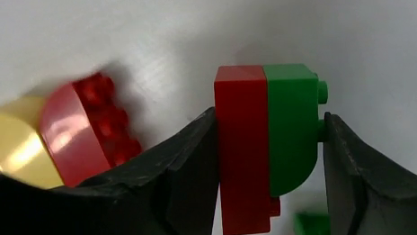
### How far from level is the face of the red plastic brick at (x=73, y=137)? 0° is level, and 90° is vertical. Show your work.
Normal (right, down, forward): [-0.04, 0.24, -0.97]
Up: [-0.05, 0.25, -0.97]
Result: 1°

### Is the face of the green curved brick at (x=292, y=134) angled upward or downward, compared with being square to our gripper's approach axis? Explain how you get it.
Normal (right, down, forward): [-0.05, 0.27, -0.96]
Fingers: [0.14, -0.83, 0.54]
Result: upward

